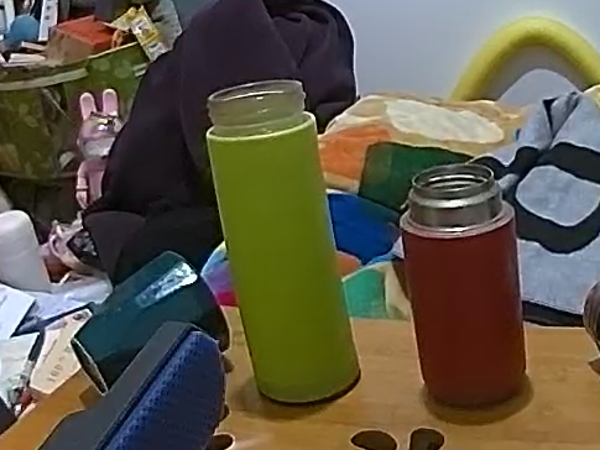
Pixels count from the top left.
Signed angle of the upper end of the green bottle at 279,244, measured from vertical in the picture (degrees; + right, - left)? -11
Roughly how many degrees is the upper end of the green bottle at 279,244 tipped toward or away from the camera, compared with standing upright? Away by 2 degrees
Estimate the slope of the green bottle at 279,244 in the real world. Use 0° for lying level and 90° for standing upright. 88 degrees
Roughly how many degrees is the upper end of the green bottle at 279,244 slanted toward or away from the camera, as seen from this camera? Toward by 21 degrees
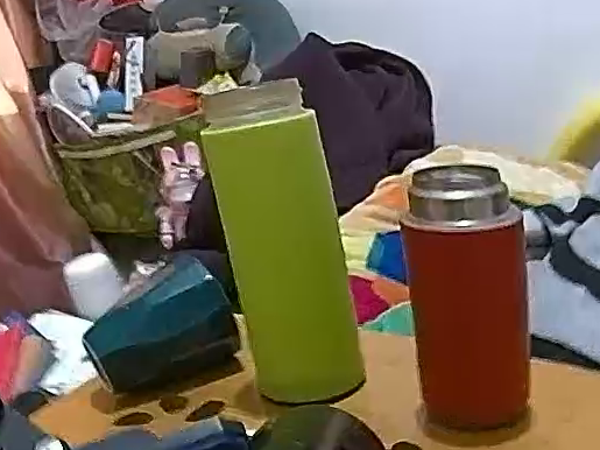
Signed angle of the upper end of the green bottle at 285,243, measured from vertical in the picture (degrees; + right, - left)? -14
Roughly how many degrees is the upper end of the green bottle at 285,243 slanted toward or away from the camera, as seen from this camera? Toward by 15 degrees
